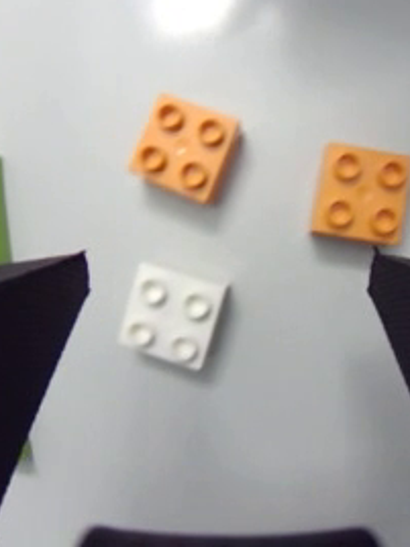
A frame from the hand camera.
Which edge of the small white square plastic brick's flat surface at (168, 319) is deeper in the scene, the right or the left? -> The left edge.
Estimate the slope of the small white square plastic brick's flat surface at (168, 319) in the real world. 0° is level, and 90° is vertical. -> 1 deg.
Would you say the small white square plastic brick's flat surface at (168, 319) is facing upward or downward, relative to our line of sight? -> Downward.
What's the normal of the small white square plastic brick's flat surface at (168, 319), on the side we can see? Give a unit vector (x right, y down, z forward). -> (-0.15, 0.08, -0.99)
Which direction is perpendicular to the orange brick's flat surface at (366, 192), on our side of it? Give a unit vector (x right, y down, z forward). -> (-0.14, 0.09, -0.99)
